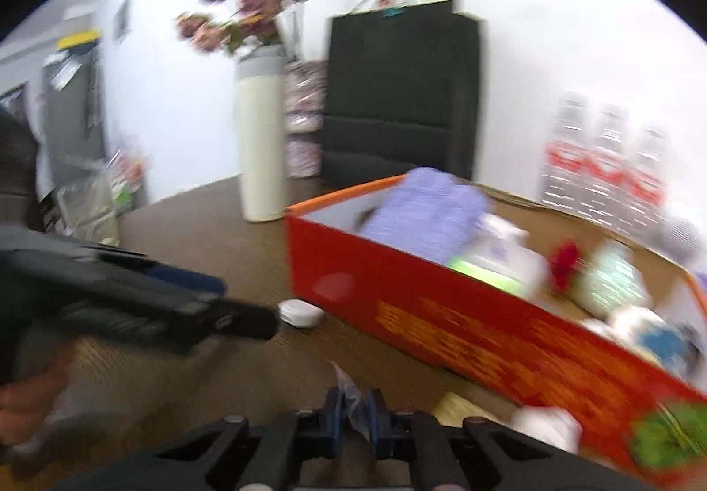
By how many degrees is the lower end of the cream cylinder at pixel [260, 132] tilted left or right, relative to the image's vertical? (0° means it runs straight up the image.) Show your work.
Ends: lower [265, 221]; upper [260, 45]
Result: 2° right

